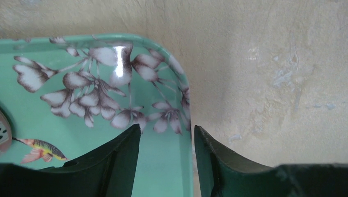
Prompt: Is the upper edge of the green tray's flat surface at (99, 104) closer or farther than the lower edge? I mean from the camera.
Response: Closer.

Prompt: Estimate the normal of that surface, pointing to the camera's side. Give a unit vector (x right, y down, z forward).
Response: x=-0.02, y=0.50, z=-0.87

